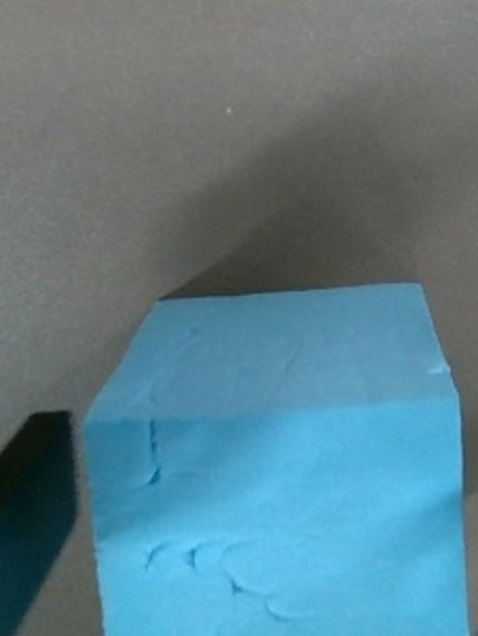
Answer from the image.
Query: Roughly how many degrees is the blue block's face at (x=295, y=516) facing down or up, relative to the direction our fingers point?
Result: Up by 1°.
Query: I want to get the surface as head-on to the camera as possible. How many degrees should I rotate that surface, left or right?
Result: 0°.
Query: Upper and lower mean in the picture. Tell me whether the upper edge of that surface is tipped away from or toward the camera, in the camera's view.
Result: Toward the camera.
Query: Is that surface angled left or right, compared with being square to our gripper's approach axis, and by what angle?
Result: Right by 2°.
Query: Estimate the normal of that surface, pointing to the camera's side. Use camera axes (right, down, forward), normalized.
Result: x=-0.07, y=0.32, z=-0.95
